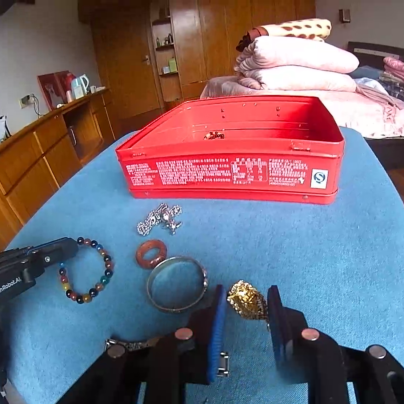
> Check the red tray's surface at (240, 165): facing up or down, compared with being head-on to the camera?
Down
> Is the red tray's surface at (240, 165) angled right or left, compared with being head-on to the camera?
Left
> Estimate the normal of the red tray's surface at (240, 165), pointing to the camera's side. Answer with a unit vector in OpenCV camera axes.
x=-0.31, y=0.61, z=-0.73
